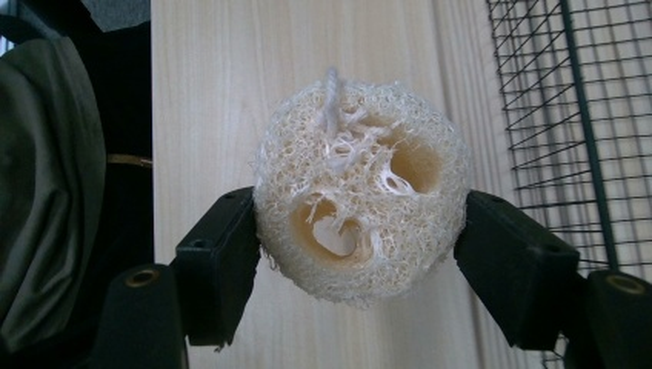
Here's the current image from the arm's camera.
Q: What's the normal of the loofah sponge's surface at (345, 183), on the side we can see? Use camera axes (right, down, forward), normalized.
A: [-0.03, 0.10, -0.99]
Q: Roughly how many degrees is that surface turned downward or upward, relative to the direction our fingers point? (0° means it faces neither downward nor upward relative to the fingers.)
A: up by 12 deg
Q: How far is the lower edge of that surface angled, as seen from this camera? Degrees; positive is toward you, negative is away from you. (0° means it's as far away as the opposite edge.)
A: -5
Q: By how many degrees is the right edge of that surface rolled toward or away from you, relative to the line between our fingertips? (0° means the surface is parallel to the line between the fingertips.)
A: toward by 2 deg
